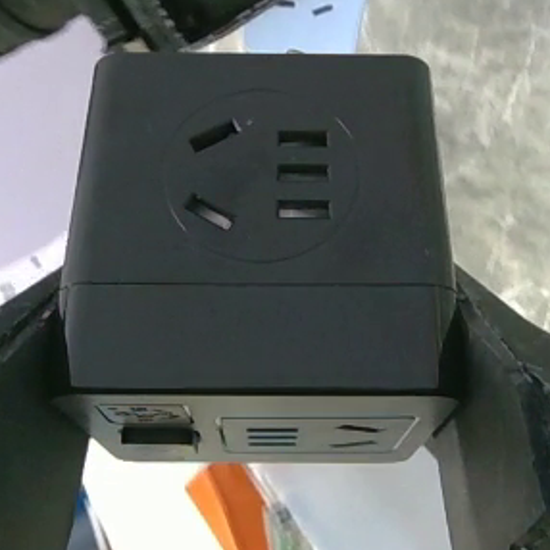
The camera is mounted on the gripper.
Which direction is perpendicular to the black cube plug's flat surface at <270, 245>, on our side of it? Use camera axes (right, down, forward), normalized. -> x=0.01, y=-0.34, z=-0.94
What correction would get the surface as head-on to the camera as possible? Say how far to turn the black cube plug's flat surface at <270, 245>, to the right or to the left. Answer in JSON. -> {"turn": "none", "degrees": 0}
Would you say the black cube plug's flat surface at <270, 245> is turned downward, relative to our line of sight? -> no
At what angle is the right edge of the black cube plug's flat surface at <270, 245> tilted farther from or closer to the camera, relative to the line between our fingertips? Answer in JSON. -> {"direction": "farther", "degrees": 2}
